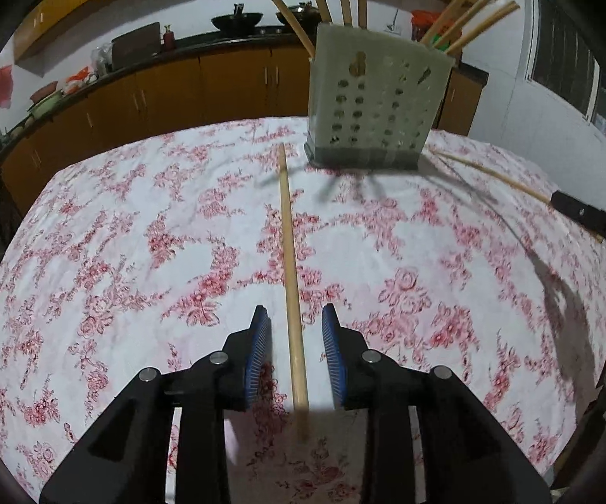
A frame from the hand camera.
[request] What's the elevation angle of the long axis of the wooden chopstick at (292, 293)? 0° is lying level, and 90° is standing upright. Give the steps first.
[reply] Ends: upper (281, 143); lower (304, 440)
Axis, lower to upper (right, down, forward): [-0.09, -0.78, 0.61]
Up: [0.06, -0.62, -0.78]
Result: 0 degrees
